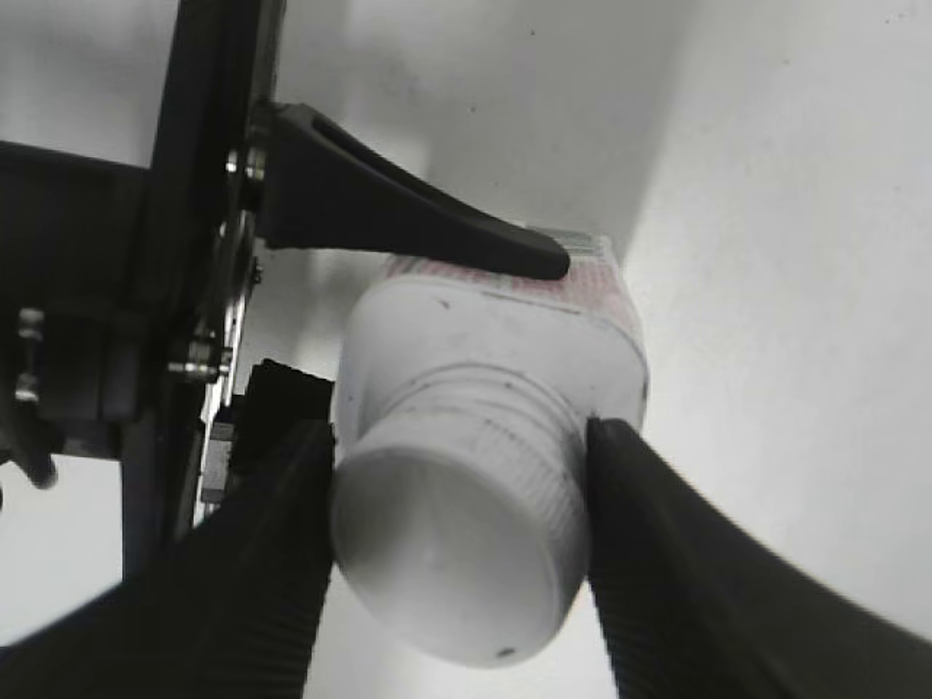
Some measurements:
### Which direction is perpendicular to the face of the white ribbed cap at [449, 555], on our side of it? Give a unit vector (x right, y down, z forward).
[-0.27, 0.30, -0.91]

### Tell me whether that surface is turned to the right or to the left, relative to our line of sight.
left

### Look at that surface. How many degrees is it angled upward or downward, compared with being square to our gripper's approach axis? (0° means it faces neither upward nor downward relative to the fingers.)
up by 8 deg

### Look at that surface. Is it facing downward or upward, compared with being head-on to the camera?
down

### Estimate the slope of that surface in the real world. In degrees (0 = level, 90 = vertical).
9 deg

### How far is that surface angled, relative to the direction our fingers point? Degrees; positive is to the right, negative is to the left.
-17

